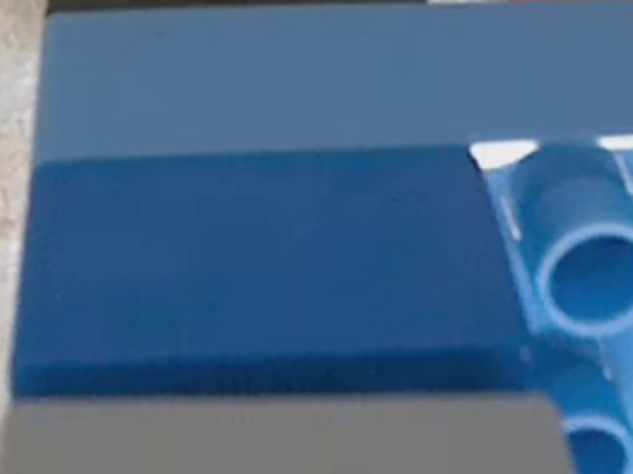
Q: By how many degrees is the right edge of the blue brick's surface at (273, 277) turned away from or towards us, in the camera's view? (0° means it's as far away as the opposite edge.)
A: 0°
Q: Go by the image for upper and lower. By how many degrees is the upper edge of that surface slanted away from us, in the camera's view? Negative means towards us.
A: 52
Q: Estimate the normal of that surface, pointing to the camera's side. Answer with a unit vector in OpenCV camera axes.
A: x=0.01, y=-0.80, z=-0.60
